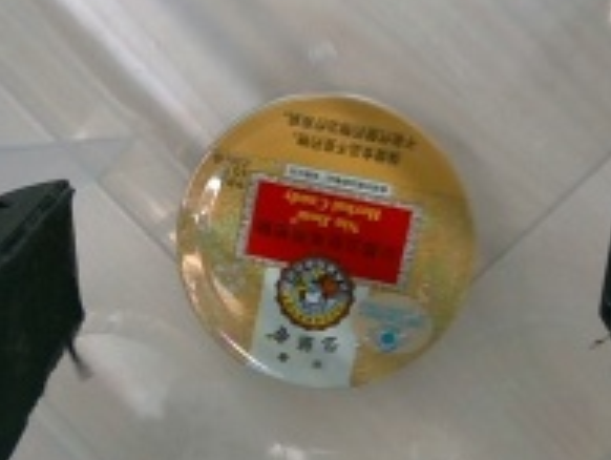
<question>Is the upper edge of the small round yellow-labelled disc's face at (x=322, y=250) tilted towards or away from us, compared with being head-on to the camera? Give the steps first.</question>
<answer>Normal (right, down, forward): x=-0.08, y=0.16, z=-0.98
Result: Towards</answer>
